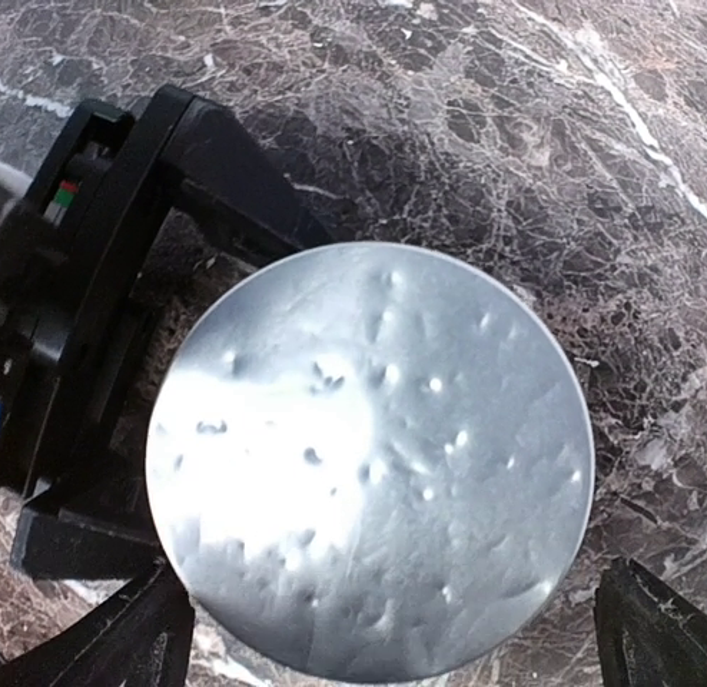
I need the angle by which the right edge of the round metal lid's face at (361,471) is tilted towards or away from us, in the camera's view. towards by 7°
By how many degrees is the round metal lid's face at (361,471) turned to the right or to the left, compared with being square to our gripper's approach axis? left by 4°
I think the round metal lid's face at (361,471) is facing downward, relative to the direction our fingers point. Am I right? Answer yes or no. no
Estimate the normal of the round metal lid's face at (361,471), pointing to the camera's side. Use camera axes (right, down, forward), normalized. x=-0.14, y=-0.15, z=-0.98
